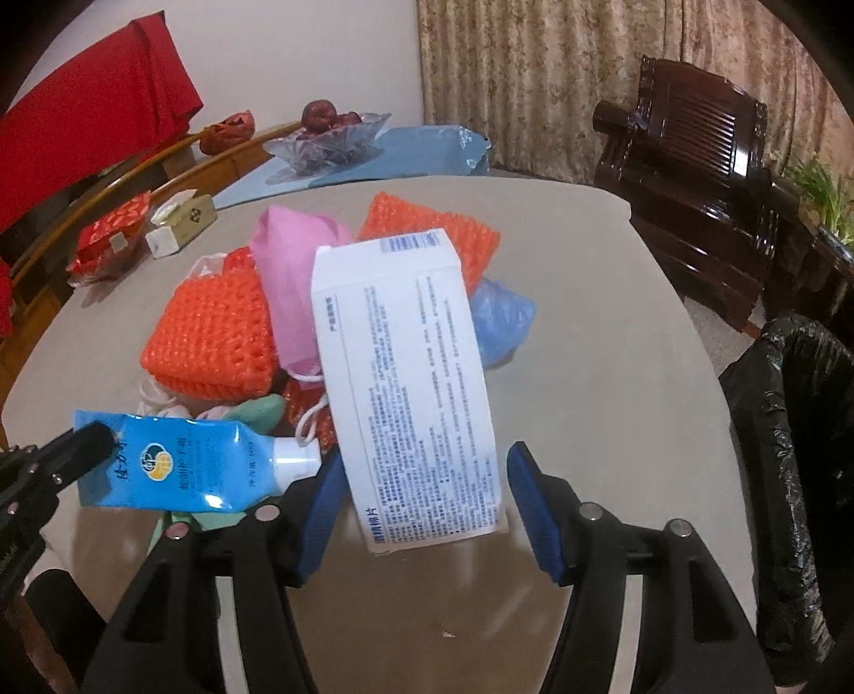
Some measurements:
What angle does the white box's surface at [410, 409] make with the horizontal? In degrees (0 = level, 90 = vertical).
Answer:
46°
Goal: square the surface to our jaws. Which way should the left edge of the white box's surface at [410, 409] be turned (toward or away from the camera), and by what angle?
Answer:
turn it 5° away from the camera
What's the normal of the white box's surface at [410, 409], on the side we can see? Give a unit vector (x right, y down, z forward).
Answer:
(0.08, 0.03, -1.00)
